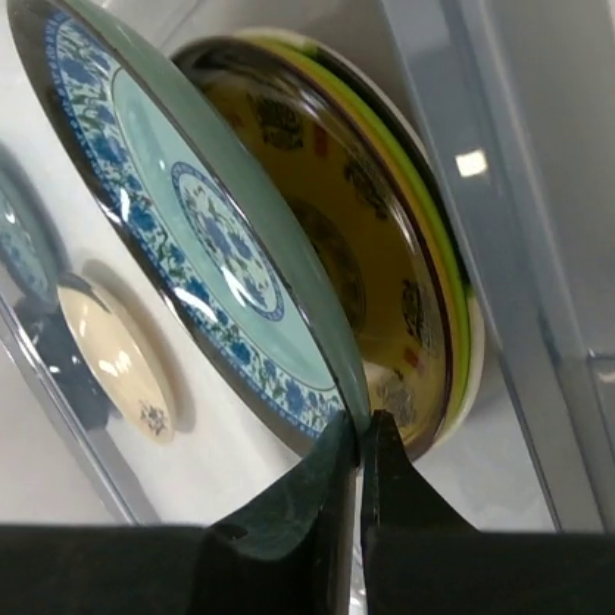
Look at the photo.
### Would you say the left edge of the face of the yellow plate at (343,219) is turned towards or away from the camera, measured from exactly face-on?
away

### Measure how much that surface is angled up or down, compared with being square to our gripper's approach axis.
up by 12 degrees

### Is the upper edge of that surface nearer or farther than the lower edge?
nearer

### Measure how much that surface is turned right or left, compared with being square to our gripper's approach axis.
left by 40 degrees

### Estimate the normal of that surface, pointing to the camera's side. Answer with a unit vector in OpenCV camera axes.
(-0.72, 0.43, -0.55)

